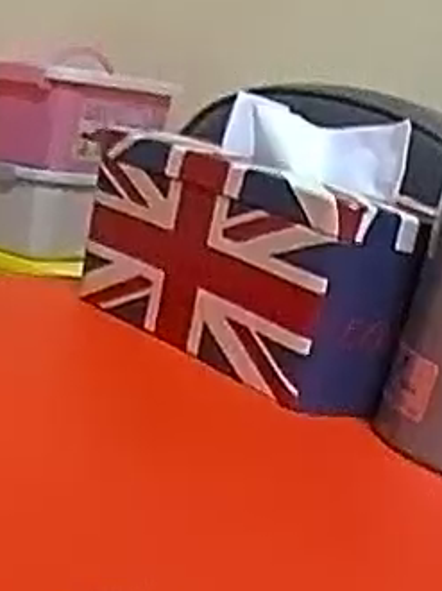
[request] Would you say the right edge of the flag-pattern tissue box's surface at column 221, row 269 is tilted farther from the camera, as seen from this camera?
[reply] Nope.
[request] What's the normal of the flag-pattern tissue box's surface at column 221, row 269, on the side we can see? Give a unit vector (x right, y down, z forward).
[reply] [-0.76, -0.02, -0.65]
